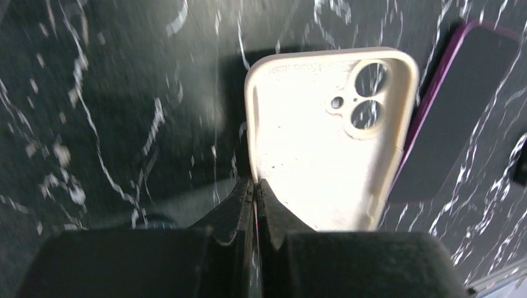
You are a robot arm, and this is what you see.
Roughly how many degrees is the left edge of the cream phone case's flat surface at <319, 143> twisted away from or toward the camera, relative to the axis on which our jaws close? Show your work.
Normal (right, down, forward): [0.29, 0.39, -0.88]
Line between the fingertips: [1.00, 0.00, 0.02]
Result: 16 deg toward the camera

